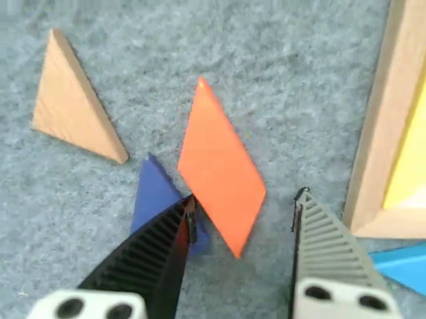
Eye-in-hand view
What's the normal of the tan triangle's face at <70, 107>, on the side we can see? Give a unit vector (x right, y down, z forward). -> x=-0.05, y=0.36, z=-0.93
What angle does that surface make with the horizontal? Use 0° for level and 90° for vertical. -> 3°
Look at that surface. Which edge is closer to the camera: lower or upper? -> The upper edge
